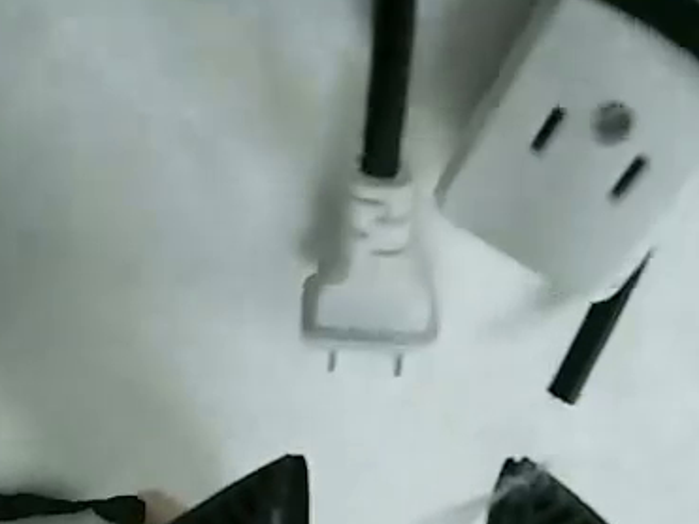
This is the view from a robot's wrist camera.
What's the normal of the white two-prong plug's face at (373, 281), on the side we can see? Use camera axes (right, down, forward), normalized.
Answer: (-0.12, 0.47, -0.87)
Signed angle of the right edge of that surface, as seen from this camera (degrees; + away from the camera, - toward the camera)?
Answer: -6
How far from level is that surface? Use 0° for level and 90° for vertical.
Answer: 4°
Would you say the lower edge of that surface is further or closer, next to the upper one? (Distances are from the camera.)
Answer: further
